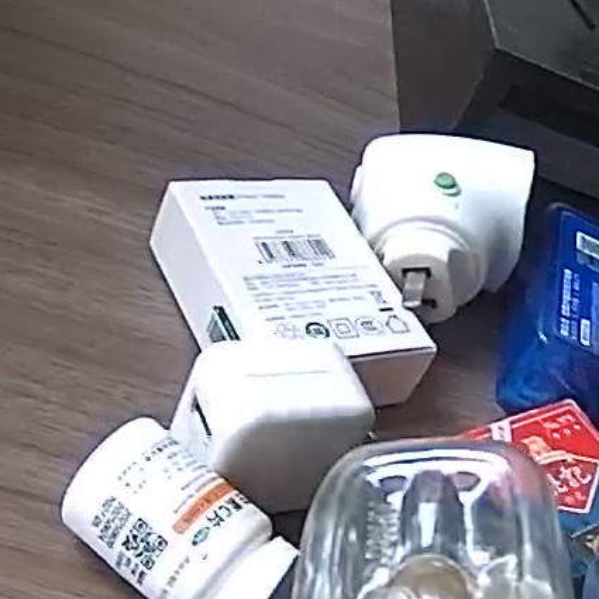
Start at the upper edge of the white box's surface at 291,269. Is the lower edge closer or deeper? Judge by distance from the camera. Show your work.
Normal (right, down, forward): (0.33, -0.70, -0.63)
Result: closer

